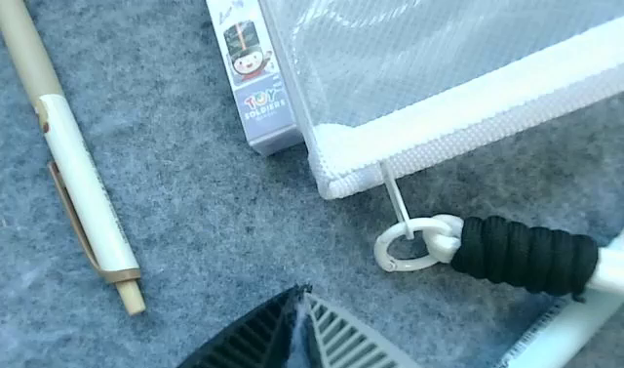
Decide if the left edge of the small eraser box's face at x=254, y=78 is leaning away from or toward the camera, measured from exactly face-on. away from the camera
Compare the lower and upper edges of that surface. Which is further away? the upper edge
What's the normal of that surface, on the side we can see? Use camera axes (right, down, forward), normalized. x=-0.20, y=-0.18, z=-0.96
